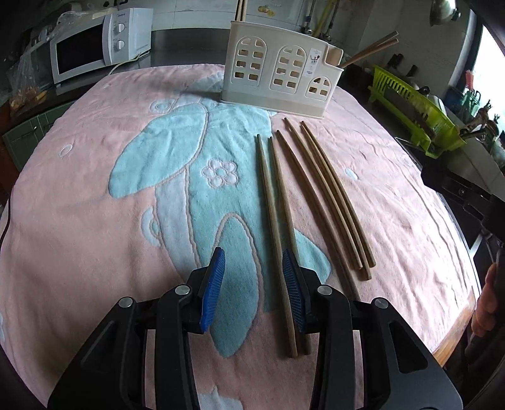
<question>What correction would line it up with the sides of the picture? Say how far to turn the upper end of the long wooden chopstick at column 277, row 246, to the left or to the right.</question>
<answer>Turn it 9° right.</answer>
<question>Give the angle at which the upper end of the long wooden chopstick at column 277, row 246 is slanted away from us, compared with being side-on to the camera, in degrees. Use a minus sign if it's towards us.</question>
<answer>30</answer>
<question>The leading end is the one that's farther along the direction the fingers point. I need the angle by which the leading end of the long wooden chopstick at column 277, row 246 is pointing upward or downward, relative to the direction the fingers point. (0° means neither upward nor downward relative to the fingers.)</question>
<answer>40° up.</answer>
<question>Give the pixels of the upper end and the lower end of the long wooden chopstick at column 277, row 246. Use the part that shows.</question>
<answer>column 258, row 134 and column 292, row 357</answer>
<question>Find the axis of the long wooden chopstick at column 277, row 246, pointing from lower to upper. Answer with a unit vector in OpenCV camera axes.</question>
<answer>[-0.09, -0.83, 0.56]</answer>
